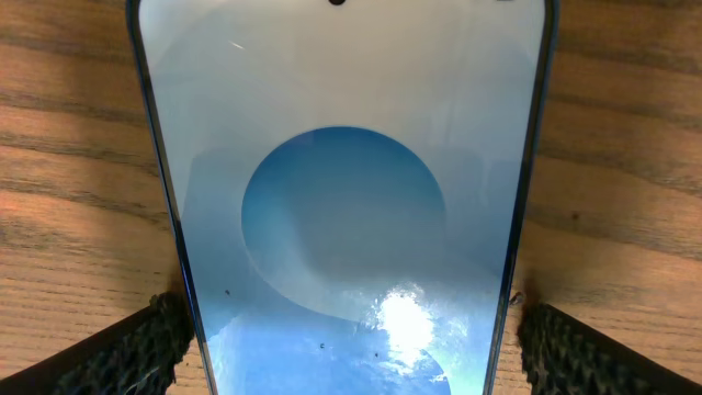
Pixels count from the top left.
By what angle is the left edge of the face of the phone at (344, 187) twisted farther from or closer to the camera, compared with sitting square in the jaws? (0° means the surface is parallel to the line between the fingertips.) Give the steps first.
Normal (right, down, forward): (-0.03, 0.38, -0.93)
Line between the fingertips: (1.00, 0.01, -0.01)
Result: farther by 1°
